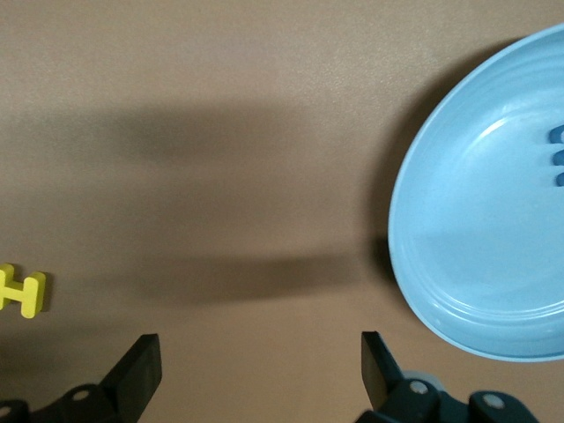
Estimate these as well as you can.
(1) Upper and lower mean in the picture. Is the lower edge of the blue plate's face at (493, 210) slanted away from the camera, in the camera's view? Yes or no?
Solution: yes
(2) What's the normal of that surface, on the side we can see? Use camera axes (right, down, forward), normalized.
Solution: (0.02, 0.29, -0.96)
